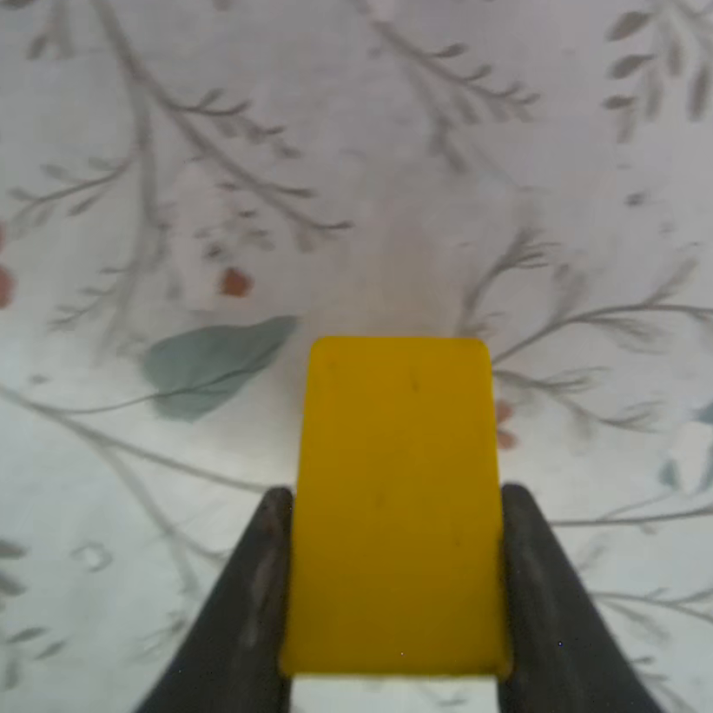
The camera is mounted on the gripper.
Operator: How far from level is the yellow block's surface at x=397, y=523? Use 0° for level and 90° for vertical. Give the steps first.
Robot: Normal (right, down, forward): x=0.08, y=-0.31, z=-0.95
Up: x=0.02, y=0.37, z=-0.93
Result: 40 degrees.
